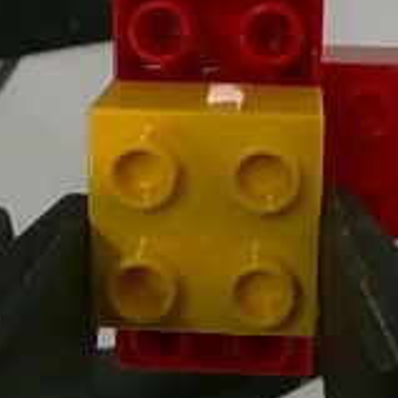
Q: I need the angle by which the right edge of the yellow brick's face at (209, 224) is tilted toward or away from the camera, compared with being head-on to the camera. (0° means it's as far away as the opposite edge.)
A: 5° toward
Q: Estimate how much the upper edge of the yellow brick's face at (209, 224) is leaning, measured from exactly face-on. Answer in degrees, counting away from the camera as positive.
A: -17
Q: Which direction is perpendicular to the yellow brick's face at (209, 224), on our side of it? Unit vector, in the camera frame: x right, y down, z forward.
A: [-0.10, 0.26, -0.96]
